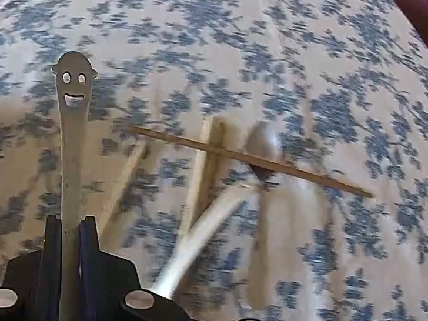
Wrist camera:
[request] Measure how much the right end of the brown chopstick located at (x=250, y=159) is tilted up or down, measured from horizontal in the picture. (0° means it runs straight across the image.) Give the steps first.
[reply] Ends: right (x=372, y=195); left (x=124, y=126)
Result: Down by 16 degrees.
